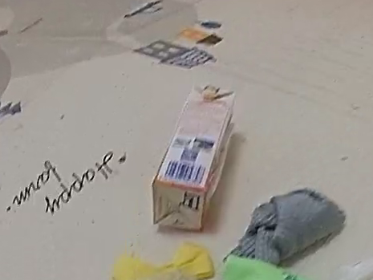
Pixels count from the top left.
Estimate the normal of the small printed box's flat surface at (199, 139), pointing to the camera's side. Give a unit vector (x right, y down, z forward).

[0.03, -0.76, -0.65]

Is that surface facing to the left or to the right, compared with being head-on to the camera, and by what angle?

To the right by 4 degrees

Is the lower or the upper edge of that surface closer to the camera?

The lower edge

